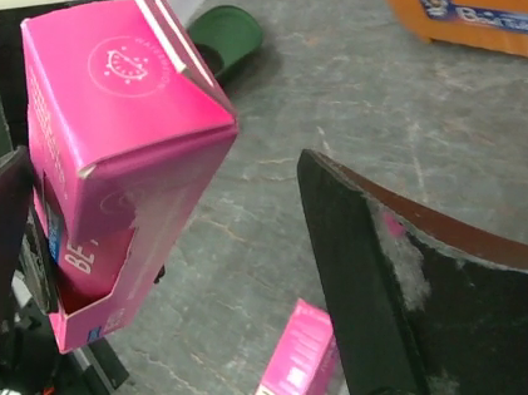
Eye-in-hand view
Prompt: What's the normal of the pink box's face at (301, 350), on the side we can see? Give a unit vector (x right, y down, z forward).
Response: (-0.41, -0.42, -0.81)

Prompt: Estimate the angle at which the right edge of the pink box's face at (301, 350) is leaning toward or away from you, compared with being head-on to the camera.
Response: 21 degrees toward

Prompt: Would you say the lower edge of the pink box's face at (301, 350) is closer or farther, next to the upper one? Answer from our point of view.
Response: closer

